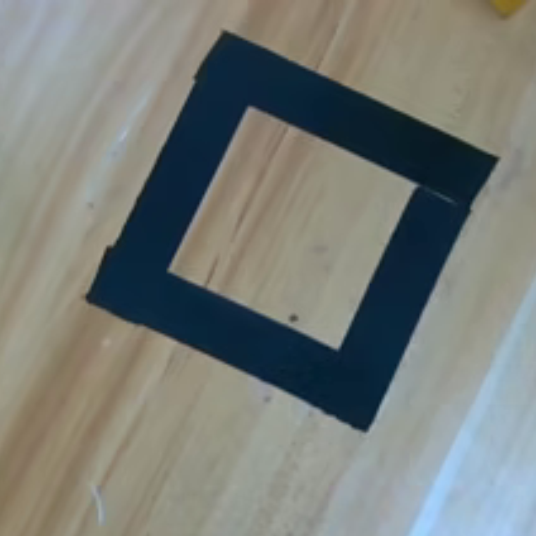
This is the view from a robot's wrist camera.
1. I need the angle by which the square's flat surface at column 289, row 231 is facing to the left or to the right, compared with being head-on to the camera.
to the left by 4 degrees
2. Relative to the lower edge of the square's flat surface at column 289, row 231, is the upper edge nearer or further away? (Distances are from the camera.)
further away
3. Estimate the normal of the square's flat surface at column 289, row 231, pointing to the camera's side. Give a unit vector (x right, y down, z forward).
(-0.08, -0.37, -0.92)
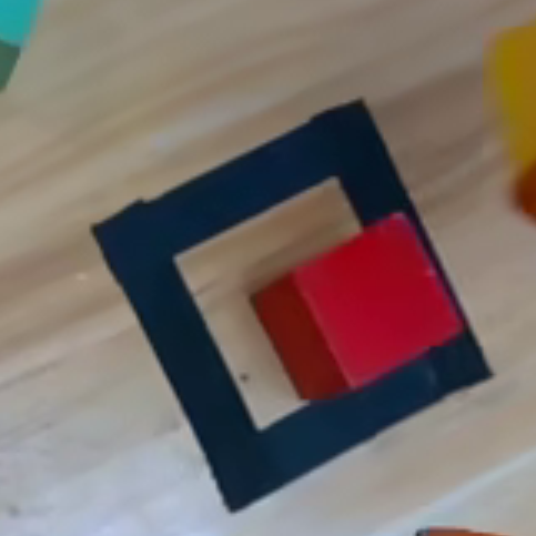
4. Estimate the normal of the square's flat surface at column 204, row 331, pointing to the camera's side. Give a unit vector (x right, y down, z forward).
(0.33, -0.19, -0.93)
